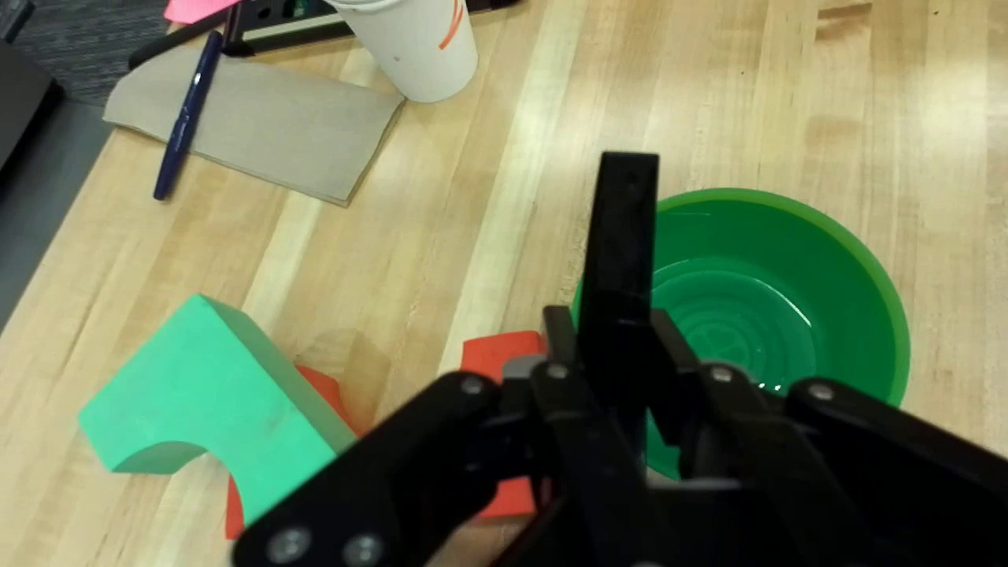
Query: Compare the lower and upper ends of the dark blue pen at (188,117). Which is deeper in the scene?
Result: Upper
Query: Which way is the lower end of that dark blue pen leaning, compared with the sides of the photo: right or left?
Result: Left
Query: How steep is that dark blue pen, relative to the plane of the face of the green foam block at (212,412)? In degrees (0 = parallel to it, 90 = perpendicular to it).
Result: 0°
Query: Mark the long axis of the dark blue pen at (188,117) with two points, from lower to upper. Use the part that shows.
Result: (159,200) and (218,32)
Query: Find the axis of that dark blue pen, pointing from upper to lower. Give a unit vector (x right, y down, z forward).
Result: (-0.12, 0.94, -0.32)
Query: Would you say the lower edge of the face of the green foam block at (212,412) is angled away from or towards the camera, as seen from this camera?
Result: Towards
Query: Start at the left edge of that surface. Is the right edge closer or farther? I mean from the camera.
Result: Closer
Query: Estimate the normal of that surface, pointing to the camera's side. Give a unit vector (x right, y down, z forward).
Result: (-0.24, -0.34, -0.91)
